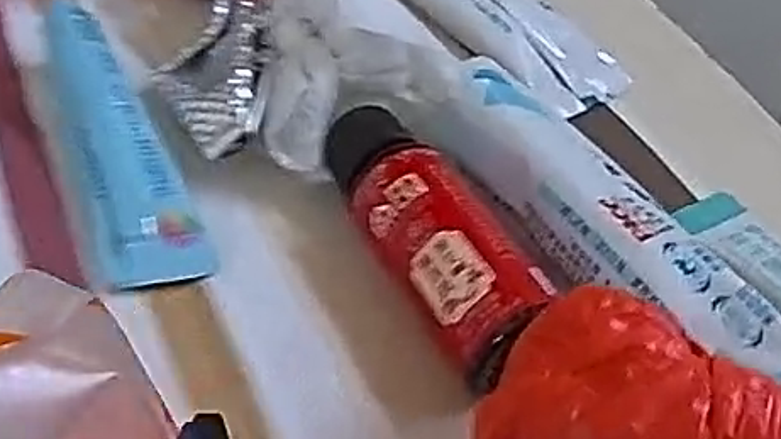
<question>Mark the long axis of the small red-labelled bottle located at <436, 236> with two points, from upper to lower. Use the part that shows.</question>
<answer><342, 114> and <526, 360></answer>
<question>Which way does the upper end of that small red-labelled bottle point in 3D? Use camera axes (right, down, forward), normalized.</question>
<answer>x=-0.44, y=-0.60, z=0.67</answer>
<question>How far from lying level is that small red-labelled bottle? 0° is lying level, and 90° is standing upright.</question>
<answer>2 deg</answer>
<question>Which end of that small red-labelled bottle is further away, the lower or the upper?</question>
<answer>upper</answer>
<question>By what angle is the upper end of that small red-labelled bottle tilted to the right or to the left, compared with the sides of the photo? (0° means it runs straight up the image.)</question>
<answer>left by 37 deg</answer>
